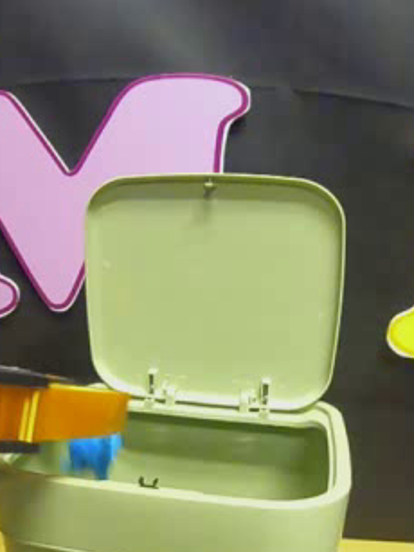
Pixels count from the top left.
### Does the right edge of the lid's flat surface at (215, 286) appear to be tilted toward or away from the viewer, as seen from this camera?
Toward.

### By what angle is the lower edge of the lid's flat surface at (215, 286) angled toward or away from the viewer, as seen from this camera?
Away by 6 deg.

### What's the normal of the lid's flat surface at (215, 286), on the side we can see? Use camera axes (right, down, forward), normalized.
(-0.20, 0.08, -0.98)

